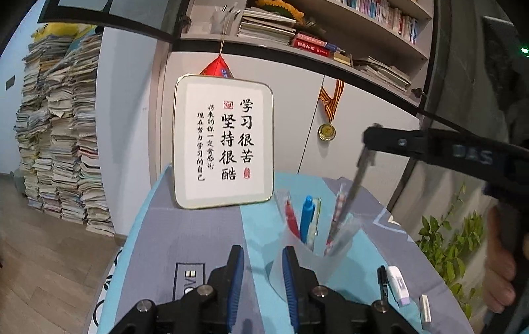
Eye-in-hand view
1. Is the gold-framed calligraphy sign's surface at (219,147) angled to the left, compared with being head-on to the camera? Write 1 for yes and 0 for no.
0
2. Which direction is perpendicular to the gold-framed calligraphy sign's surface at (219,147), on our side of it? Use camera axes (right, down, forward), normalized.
[0.47, 0.00, -0.88]
